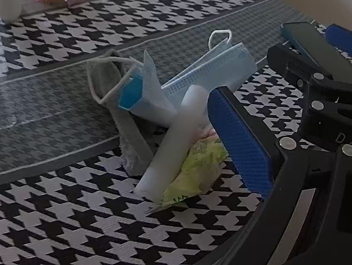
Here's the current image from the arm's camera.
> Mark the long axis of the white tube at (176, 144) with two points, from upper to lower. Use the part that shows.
(202, 87) and (145, 198)
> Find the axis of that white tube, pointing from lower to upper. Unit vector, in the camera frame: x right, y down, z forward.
(0.35, -0.74, 0.58)
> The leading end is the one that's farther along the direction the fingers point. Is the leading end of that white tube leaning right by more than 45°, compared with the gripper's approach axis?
No.
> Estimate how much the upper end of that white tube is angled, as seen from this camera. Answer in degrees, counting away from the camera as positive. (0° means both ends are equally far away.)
35
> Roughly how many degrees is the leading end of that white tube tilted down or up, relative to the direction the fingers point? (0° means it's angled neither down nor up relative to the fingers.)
Up by 16°.
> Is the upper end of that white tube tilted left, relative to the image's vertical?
No.
